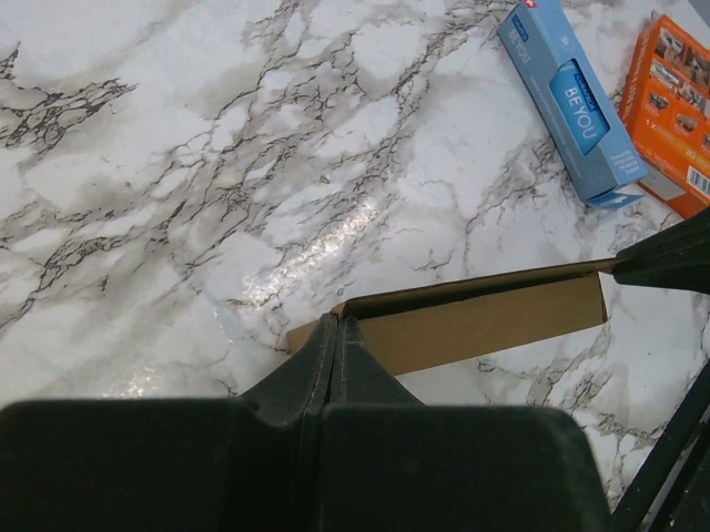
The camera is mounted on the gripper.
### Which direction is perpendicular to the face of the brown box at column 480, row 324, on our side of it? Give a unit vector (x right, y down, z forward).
x=0.37, y=0.02, z=-0.93

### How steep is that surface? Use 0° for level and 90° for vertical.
17°.

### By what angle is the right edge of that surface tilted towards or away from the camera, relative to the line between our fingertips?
Away from the camera by 22°.

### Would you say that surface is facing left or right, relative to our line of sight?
Right.

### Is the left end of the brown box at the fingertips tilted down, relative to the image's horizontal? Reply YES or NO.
YES

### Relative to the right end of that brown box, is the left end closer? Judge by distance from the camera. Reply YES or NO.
YES

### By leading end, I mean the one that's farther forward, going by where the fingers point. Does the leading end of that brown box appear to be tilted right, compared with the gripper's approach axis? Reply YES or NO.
YES

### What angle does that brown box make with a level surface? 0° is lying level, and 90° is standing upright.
0°.

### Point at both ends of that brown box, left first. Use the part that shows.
column 338, row 345 and column 627, row 285

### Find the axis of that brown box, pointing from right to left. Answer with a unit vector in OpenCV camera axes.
x=-0.92, y=0.12, z=-0.36

